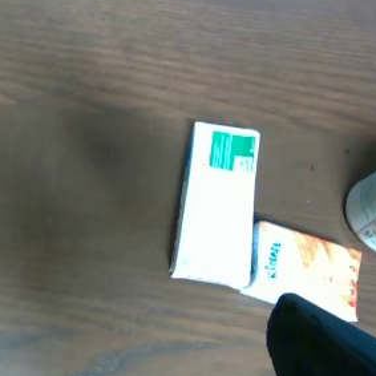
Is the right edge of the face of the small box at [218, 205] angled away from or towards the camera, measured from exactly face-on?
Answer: Away from the camera.
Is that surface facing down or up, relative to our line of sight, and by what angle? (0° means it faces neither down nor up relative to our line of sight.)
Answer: Up by 20°.
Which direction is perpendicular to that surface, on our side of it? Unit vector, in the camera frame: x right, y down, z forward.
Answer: (0.18, -0.36, -0.92)
